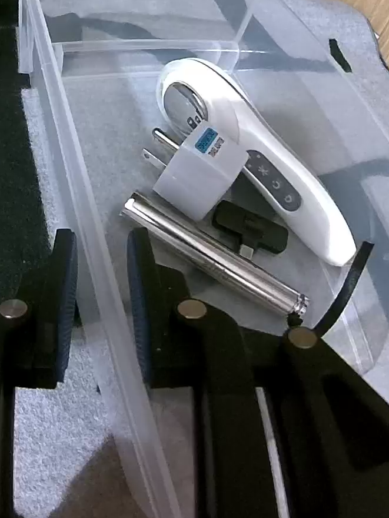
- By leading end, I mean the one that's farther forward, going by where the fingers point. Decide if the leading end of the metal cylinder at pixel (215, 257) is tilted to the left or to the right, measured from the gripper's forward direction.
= left
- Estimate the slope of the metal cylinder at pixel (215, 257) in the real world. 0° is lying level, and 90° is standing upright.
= 1 deg
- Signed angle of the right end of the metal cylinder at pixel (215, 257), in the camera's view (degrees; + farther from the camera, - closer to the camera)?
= 12
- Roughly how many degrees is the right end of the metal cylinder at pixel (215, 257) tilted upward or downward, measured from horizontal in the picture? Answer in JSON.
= {"direction": "down", "degrees": 33}
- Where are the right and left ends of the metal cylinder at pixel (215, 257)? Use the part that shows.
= (303, 314) and (127, 199)
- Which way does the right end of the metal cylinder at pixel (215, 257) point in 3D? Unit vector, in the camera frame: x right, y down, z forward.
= x=0.82, y=0.55, z=0.14
